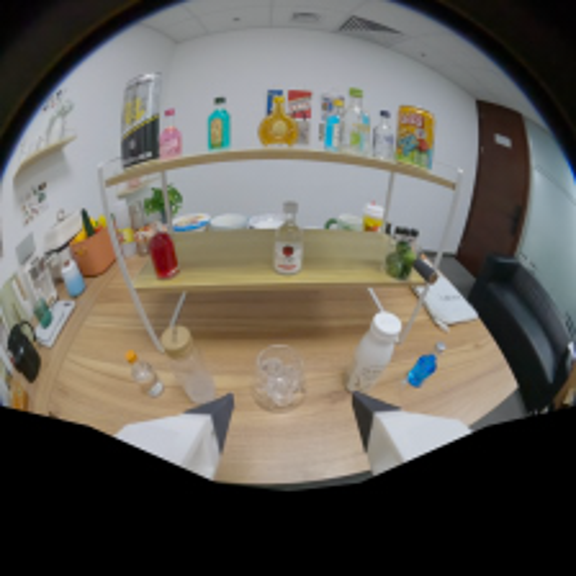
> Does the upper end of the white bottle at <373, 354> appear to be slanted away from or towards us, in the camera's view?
Towards us.
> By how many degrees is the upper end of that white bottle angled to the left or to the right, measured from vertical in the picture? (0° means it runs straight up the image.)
To the right by 25 degrees.
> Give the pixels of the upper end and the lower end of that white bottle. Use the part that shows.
<390, 315> and <354, 392>
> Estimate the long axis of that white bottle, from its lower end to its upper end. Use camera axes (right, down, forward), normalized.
x=0.09, y=-0.86, z=-0.51
